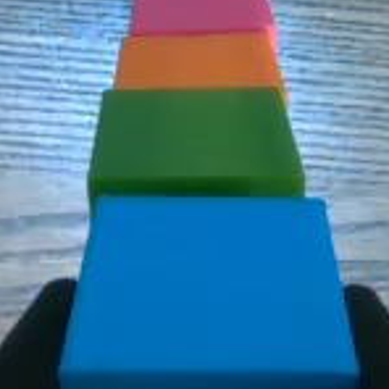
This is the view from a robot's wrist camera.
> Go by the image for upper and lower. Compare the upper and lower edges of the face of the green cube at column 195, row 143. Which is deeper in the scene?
Upper.
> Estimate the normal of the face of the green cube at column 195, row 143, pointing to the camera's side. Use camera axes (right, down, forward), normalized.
x=-0.04, y=-0.80, z=-0.59
